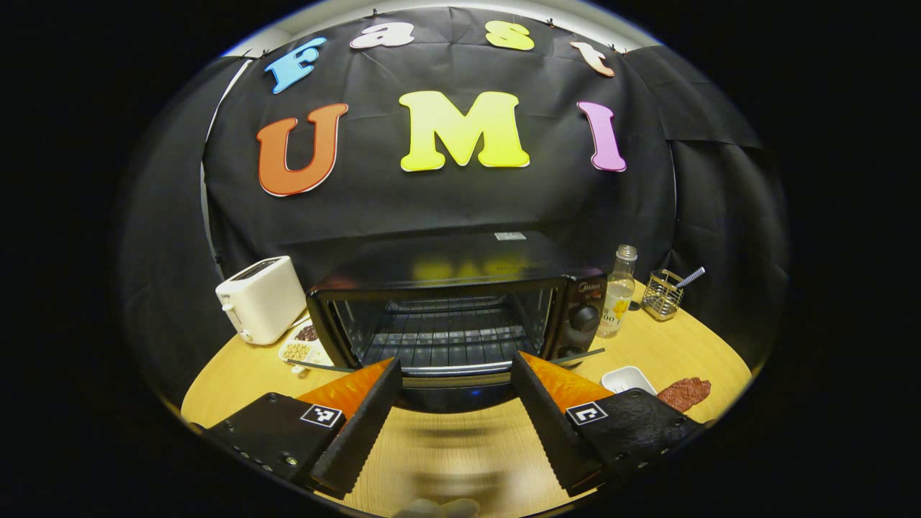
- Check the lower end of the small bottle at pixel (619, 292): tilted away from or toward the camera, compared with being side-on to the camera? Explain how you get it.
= Ends: lower (605, 338); upper (627, 245)
Axis, upper to lower (right, down, forward): x=-0.04, y=0.98, z=0.17
Result: away from the camera
